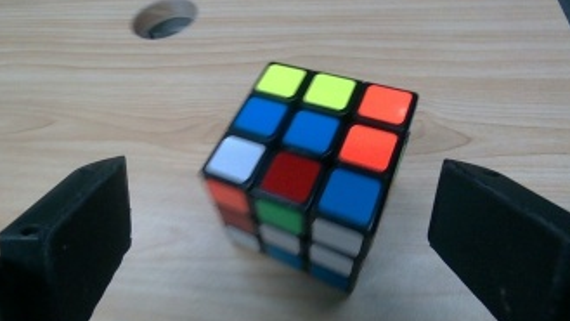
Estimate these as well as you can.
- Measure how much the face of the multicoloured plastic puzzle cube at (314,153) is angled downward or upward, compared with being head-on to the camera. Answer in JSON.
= {"direction": "up", "degrees": 35}
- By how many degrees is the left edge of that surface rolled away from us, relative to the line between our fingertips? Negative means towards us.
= 10
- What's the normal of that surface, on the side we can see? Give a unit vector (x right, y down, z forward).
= [-0.07, -0.56, -0.83]
